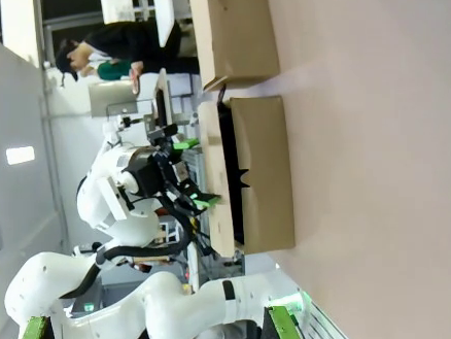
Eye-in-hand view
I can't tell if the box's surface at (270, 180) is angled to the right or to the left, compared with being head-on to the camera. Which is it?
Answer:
Right
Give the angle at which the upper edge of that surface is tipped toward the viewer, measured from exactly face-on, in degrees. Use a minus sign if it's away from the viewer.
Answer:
3
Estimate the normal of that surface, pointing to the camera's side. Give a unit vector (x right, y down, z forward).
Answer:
(0.26, 0.02, -0.97)
